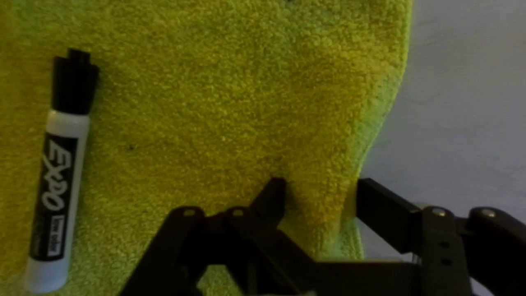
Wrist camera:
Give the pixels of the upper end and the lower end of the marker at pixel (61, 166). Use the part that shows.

(77, 50) and (44, 292)

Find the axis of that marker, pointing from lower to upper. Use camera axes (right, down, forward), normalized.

(0.24, -0.96, -0.16)

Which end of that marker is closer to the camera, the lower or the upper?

The upper end

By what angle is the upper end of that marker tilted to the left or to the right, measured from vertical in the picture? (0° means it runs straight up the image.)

To the right by 8 deg

